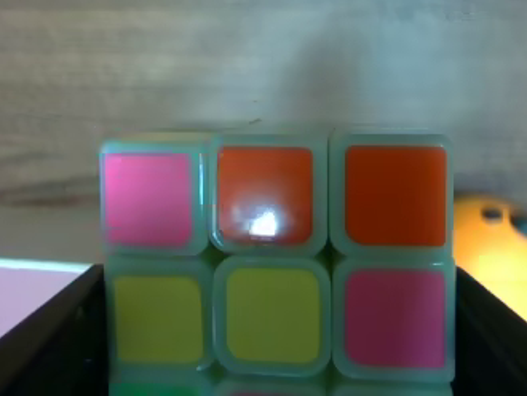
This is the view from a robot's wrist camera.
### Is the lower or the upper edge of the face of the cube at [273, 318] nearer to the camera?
Upper.

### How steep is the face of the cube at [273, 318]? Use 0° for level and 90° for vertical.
1°.

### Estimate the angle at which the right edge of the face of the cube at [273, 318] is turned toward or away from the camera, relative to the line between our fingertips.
Toward by 6°.

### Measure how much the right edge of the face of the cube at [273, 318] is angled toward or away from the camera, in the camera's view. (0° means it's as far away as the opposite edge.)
Toward by 7°.

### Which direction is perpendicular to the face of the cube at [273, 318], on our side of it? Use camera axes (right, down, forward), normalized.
(-0.12, 0.19, -0.97)

